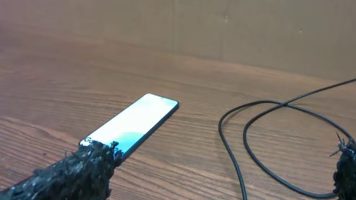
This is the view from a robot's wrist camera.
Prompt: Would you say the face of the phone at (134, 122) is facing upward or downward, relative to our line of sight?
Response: up

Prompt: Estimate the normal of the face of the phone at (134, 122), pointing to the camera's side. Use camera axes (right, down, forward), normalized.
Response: [-0.04, -0.84, -0.54]

